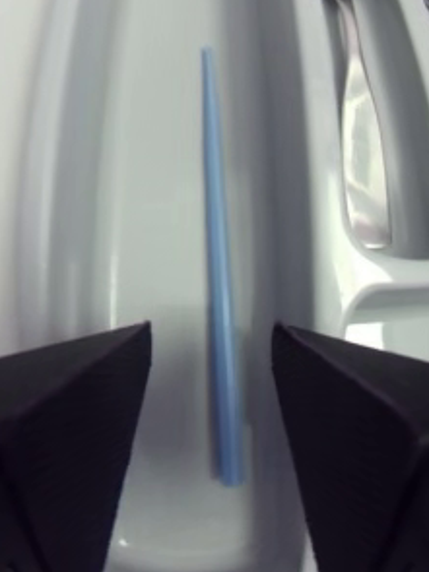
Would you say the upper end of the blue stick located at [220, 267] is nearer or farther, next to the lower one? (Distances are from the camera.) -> Farther
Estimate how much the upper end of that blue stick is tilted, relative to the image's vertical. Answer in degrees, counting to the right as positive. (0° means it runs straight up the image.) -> -3
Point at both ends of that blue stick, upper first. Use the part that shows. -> [207, 47] and [232, 485]
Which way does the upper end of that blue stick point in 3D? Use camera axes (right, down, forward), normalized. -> x=-0.05, y=-0.99, z=0.13
